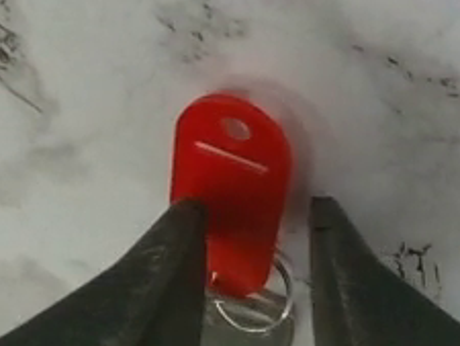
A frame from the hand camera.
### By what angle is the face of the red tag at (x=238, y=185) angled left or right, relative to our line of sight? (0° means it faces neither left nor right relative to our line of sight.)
left by 20°

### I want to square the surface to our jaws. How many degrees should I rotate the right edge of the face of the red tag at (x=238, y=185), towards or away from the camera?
turn it away from the camera by 14°

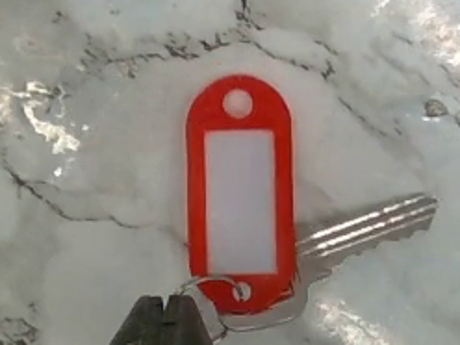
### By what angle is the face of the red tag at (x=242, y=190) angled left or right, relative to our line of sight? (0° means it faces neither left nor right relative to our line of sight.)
left by 1°

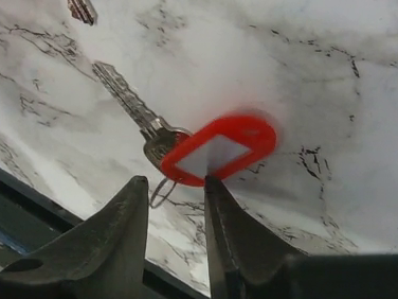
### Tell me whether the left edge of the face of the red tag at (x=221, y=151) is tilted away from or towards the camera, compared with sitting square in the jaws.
away

